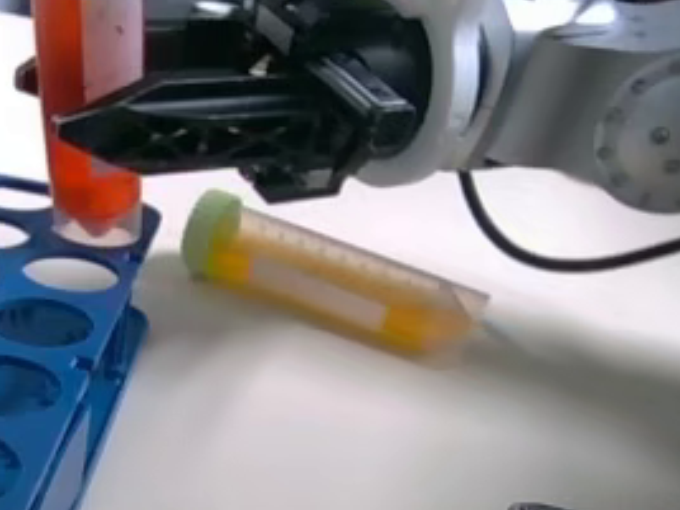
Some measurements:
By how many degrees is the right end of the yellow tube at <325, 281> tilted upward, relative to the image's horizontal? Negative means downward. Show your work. Ends: right <471, 335>; left <185, 229>
Result: -20
